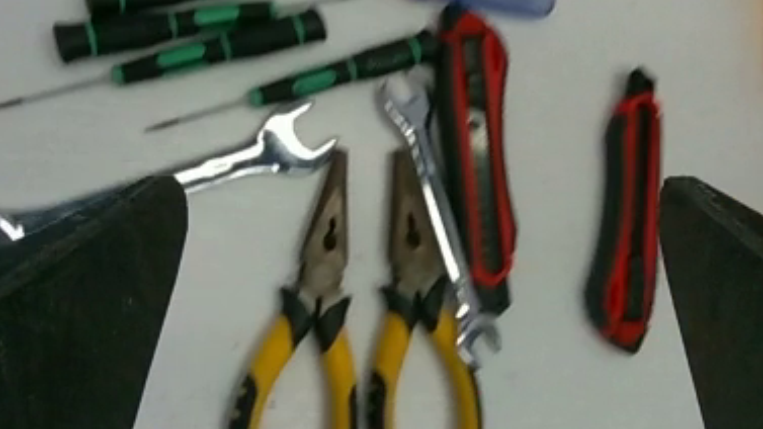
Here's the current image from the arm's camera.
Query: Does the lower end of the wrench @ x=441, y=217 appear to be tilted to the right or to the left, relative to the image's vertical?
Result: To the right.
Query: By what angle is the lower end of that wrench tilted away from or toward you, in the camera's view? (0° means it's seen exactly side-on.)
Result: 2° away from me.
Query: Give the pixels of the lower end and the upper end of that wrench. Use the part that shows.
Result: x=486, y=365 and x=399, y=76
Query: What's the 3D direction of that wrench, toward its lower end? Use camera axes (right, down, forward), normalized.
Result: x=0.28, y=0.96, z=0.00
